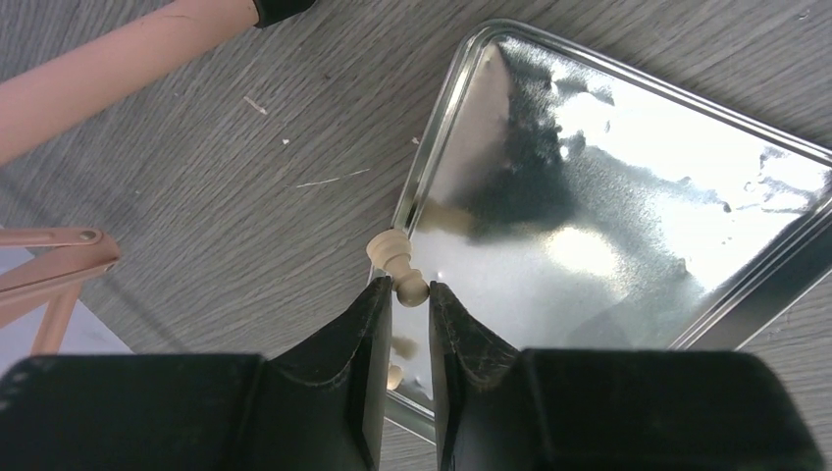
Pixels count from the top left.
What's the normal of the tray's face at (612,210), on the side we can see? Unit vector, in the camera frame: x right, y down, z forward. (-0.34, 0.49, -0.80)
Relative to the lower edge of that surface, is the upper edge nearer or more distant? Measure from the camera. Nearer.
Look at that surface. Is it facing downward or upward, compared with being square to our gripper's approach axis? Up.
